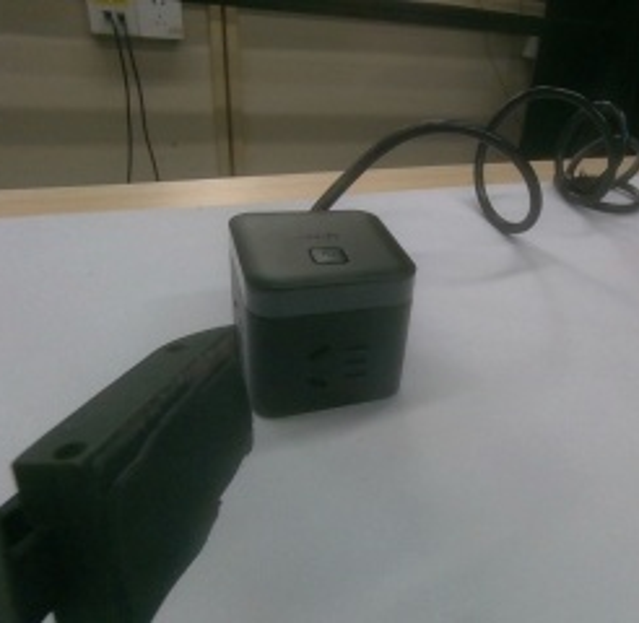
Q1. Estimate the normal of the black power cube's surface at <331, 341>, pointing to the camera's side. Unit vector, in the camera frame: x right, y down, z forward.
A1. [0.20, 0.54, -0.82]

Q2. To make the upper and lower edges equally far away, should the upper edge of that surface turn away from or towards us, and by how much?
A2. Turn it 36° away from us.

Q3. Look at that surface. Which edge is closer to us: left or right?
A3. Left.

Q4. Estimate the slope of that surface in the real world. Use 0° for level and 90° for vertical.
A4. 89°.

